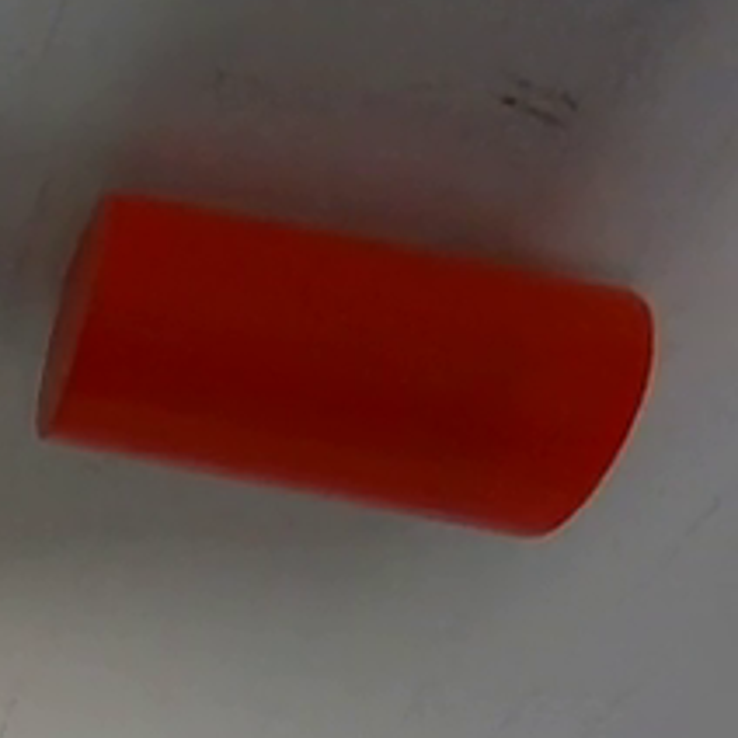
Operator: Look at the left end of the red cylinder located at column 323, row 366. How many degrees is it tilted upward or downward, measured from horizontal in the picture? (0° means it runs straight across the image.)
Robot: up by 12°
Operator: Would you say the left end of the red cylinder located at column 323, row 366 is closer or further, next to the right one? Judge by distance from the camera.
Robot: closer
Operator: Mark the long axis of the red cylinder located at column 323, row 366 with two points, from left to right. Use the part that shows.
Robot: column 55, row 307 and column 629, row 433
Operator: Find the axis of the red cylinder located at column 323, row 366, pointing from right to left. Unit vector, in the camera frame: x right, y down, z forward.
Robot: [-0.91, -0.28, -0.30]
